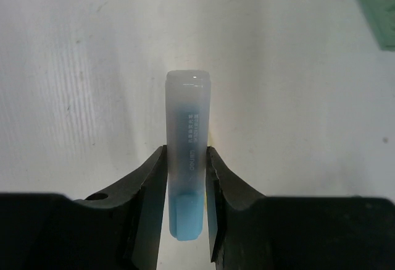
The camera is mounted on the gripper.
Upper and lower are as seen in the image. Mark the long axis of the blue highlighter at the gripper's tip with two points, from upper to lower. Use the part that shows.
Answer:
[187, 70] and [186, 240]
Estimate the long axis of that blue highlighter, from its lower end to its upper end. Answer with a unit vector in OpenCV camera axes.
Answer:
(0.02, -0.95, -0.30)
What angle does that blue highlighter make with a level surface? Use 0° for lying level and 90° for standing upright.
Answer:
1 degree.
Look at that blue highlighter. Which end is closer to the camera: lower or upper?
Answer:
Upper.
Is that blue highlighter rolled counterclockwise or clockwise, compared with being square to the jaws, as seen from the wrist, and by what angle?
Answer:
Clockwise by 1 degree.
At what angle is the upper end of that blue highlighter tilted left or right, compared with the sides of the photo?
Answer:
0 degrees.
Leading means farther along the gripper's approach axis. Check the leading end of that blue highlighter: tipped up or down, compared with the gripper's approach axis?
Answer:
Up.
